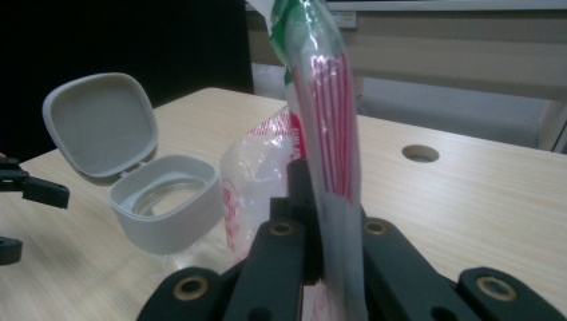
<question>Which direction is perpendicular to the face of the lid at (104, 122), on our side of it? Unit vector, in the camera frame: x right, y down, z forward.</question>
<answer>[0.85, 0.25, -0.47]</answer>
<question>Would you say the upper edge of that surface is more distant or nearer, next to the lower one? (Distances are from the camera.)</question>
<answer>nearer</answer>
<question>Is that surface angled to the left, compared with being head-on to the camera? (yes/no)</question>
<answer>no</answer>
